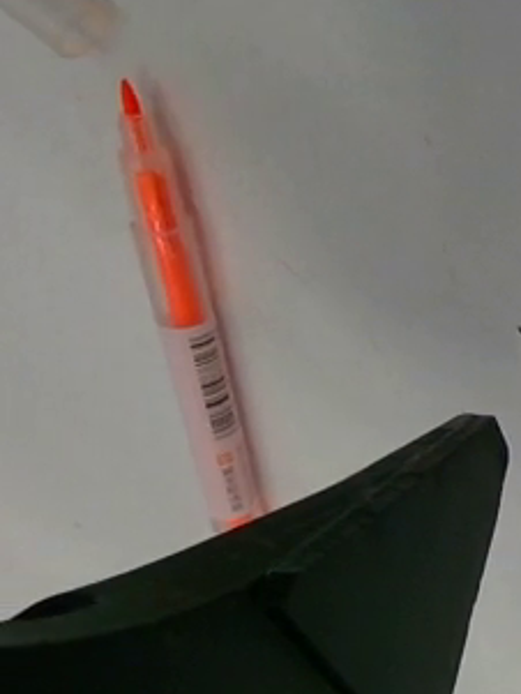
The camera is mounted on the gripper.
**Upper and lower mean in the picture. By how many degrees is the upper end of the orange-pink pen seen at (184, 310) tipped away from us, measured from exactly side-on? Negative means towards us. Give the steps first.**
Ends: upper (126, 81); lower (239, 526)
Axis, lower to upper (right, down, forward): (-0.16, -0.84, -0.52)
Result: -30

